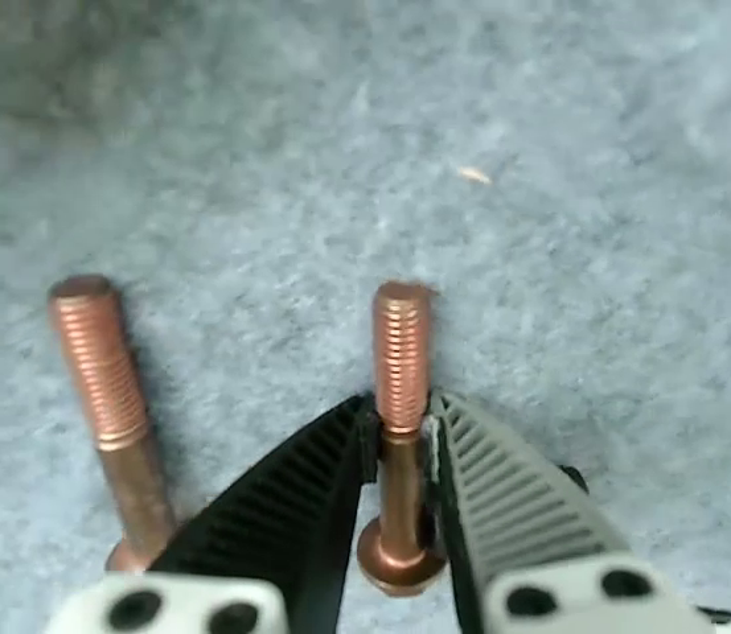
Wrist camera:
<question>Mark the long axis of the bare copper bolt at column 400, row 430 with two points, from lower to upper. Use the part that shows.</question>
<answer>column 393, row 596 and column 406, row 282</answer>
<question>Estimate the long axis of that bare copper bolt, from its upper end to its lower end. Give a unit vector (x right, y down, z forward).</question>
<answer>(-0.01, 0.89, 0.45)</answer>
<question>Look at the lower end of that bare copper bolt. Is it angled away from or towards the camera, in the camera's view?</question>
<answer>Away from the camera</answer>
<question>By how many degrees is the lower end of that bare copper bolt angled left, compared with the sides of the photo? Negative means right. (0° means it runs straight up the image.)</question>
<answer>2</answer>
